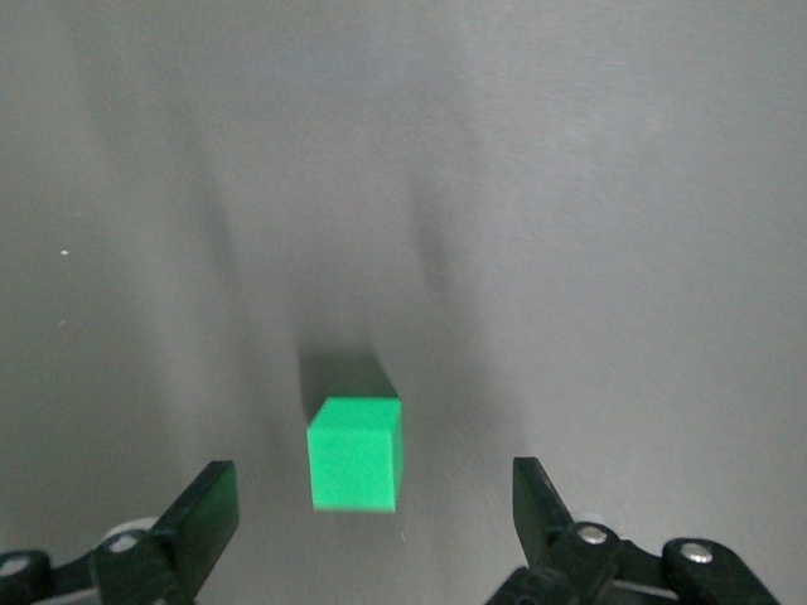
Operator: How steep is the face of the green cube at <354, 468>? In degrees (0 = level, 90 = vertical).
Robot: 4 degrees.
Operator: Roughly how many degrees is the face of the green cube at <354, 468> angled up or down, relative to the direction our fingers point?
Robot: 3 degrees down.
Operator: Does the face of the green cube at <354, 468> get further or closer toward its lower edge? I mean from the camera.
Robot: Further.
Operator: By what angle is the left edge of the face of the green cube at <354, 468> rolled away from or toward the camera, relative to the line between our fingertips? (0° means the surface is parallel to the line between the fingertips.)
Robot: 3 degrees away.
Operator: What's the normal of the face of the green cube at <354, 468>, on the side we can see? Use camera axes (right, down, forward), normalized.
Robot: x=-0.05, y=0.13, z=-0.99
